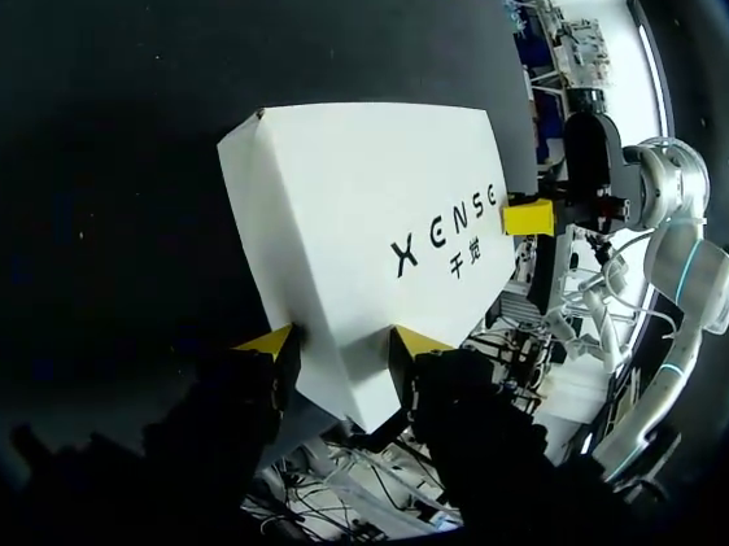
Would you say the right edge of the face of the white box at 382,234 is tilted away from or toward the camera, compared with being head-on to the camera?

Away from the camera

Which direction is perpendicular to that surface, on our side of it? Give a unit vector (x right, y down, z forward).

[0.68, 0.09, -0.73]

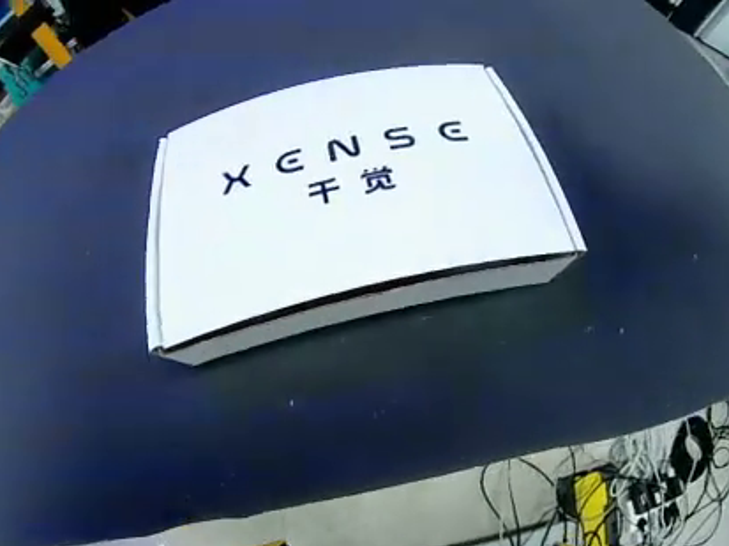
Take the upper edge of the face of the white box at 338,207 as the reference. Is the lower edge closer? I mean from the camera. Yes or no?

Yes

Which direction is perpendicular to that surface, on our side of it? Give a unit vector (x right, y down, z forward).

[-0.07, -0.38, -0.92]

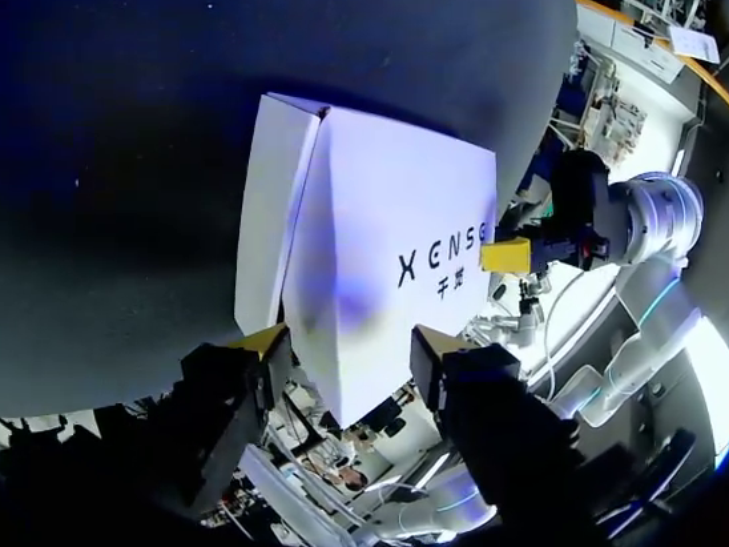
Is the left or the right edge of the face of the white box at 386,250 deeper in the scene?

The right edge

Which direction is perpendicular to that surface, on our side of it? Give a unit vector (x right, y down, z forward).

[0.73, 0.24, -0.64]

